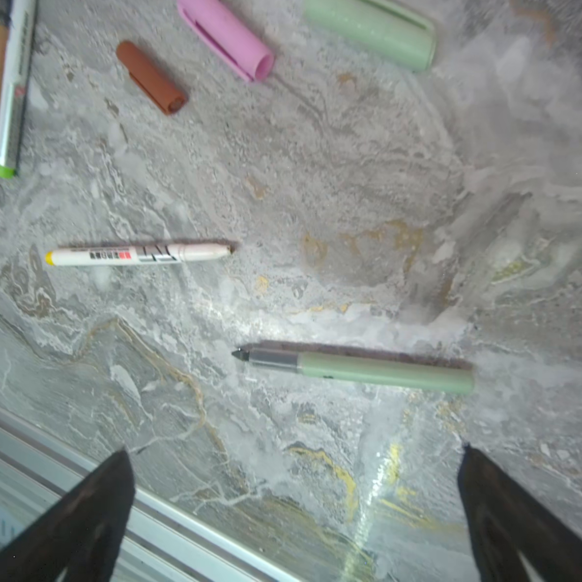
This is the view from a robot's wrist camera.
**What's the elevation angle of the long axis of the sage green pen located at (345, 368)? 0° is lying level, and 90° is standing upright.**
1°

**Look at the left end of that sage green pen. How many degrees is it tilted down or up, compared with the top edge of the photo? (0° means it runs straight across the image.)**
8° up

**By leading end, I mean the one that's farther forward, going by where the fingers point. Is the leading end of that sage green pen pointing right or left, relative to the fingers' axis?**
left

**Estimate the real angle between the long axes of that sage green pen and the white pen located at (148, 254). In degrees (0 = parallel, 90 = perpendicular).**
4°

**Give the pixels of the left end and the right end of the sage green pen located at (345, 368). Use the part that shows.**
(232, 352) and (473, 385)

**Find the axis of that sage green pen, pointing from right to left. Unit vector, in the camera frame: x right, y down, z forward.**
[-0.96, -0.07, 0.27]

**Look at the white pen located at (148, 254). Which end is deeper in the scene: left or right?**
the left end

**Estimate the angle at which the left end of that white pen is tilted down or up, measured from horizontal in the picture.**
3° down

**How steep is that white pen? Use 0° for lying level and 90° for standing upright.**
2°

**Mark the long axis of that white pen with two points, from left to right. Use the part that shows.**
(45, 259) and (232, 250)

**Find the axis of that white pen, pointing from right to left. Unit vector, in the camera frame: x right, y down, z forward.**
[-0.96, 0.01, 0.27]

